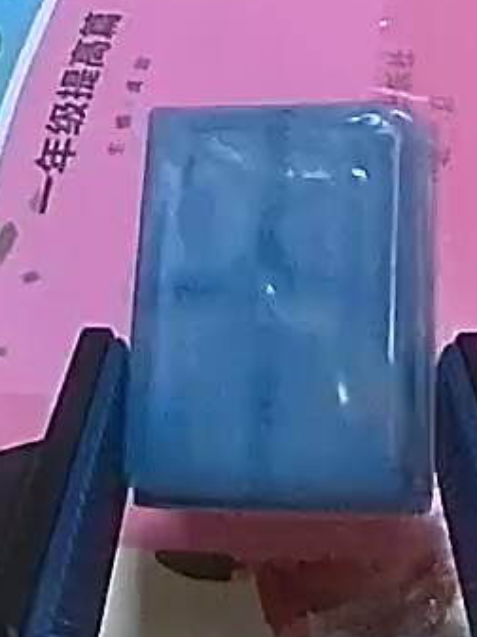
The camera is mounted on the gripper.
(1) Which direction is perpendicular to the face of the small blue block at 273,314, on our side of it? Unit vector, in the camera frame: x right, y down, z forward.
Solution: x=-0.20, y=-0.17, z=-0.96
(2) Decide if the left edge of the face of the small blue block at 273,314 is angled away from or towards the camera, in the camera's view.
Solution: away from the camera
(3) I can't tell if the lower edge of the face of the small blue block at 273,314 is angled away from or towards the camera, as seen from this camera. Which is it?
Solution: towards the camera
